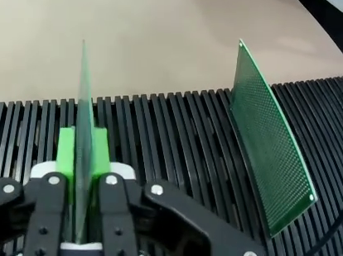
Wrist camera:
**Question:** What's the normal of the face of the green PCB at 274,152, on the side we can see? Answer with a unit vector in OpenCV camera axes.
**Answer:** x=-0.98, y=0.18, z=-0.09

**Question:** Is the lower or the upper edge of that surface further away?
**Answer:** the lower edge

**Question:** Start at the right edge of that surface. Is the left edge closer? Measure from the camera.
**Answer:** no

